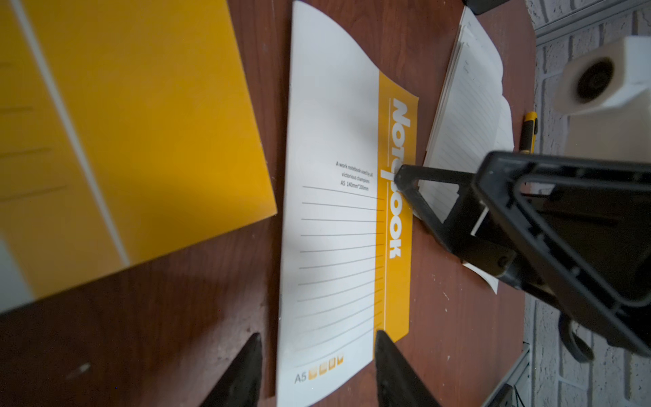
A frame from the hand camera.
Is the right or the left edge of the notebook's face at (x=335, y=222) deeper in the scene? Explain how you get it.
Normal (right, down, forward): [0.65, 0.00, -0.76]
Result: right
